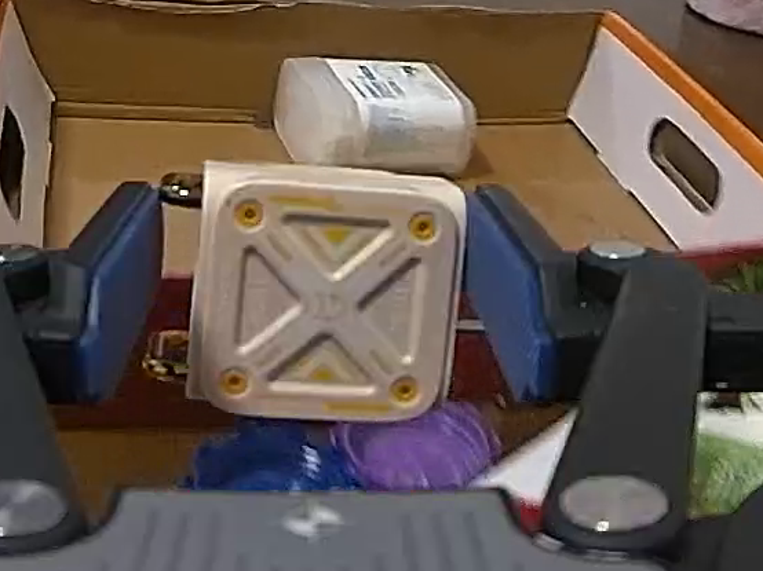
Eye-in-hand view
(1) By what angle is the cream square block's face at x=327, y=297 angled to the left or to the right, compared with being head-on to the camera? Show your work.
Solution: Normal (right, down, forward): x=0.10, y=0.34, z=-0.93
Result: 3 deg to the right
